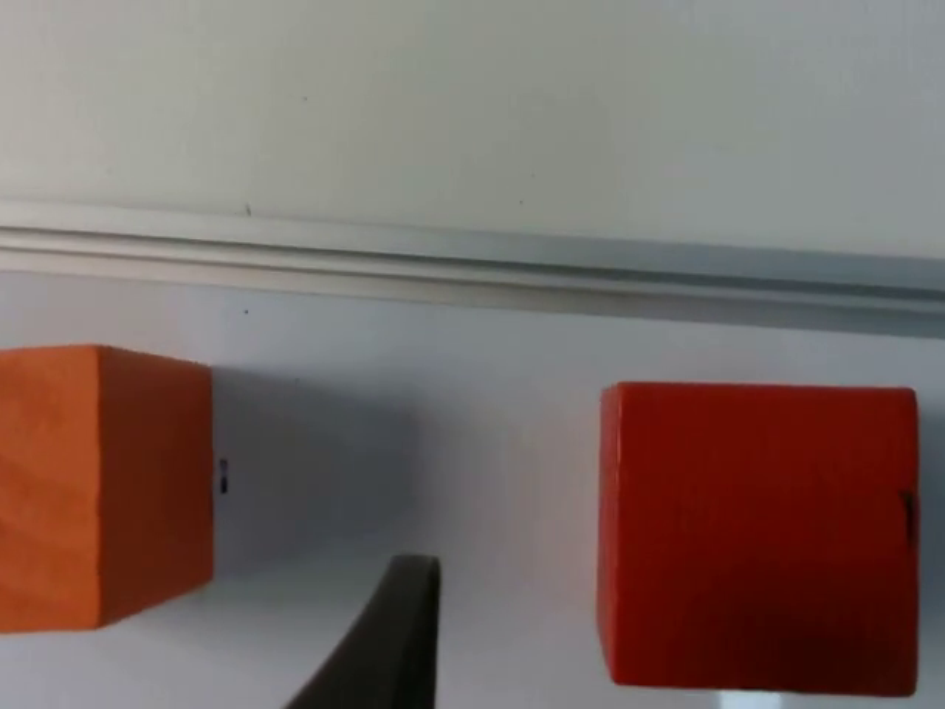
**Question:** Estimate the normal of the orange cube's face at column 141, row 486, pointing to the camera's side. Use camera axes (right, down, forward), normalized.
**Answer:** x=0.99, y=-0.03, z=-0.11

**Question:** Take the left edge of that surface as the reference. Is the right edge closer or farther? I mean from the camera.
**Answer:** farther

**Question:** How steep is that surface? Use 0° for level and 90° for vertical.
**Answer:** 89°

